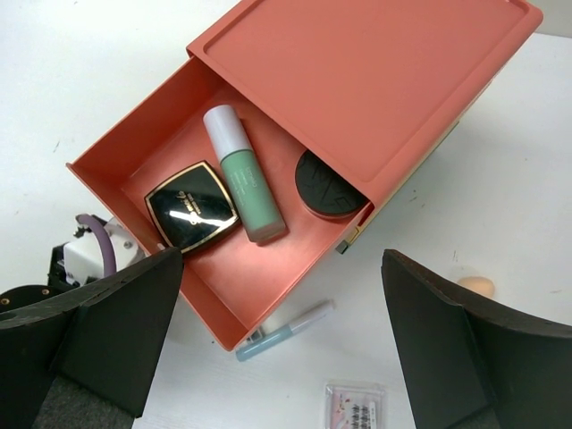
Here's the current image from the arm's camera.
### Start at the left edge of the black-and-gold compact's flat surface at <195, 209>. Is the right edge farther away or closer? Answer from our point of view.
closer

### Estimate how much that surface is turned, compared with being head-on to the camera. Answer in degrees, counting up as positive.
15

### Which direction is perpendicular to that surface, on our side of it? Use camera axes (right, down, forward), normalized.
x=-0.08, y=-0.24, z=-0.97

